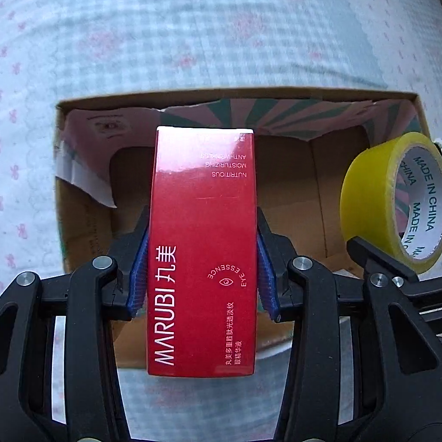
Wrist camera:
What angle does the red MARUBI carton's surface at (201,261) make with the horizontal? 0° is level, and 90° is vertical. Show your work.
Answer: Normal (right, down, forward): x=0.12, y=-0.12, z=-0.98
Up: x=0.21, y=0.08, z=-0.98
Result: 13°
